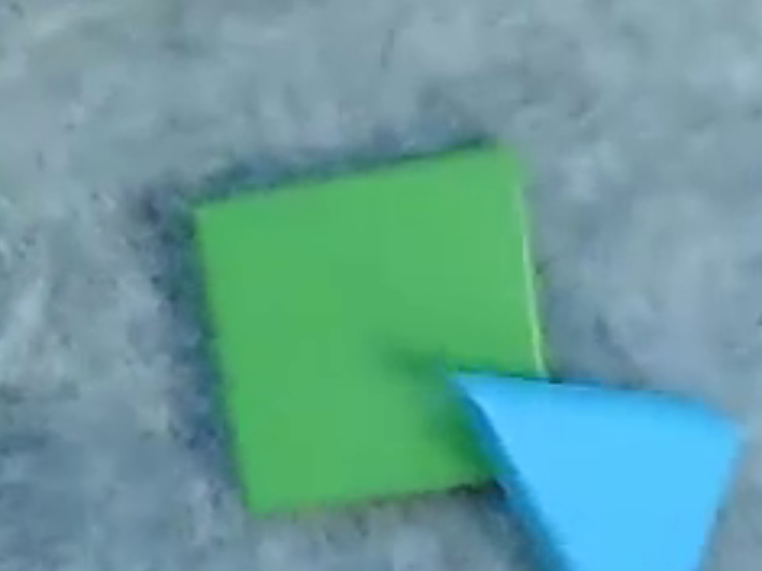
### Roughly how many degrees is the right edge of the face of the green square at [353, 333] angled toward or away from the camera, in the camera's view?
toward by 1°

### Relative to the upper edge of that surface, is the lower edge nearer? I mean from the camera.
no

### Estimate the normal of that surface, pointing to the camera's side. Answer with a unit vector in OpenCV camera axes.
(0.01, 0.12, -0.99)

